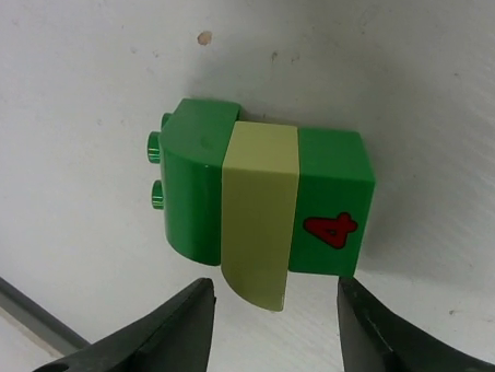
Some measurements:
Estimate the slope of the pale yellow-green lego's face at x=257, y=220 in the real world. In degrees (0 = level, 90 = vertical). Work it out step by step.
Normal (right, down, forward): [-0.12, 0.44, -0.89]
Up: [-0.45, 0.42, -0.79]
Result: 20 degrees.

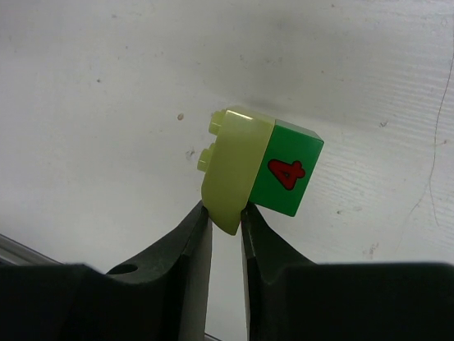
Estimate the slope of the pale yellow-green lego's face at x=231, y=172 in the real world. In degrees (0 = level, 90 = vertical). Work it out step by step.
Normal (right, down, forward): [-0.13, 0.36, -0.93]
Up: [-0.38, 0.40, -0.83]
Result: 15 degrees.

